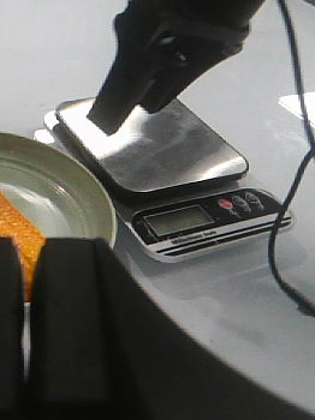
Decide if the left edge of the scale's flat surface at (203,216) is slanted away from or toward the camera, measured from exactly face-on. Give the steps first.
Normal (right, down, forward): (0.32, -0.64, -0.69)
Result: toward the camera
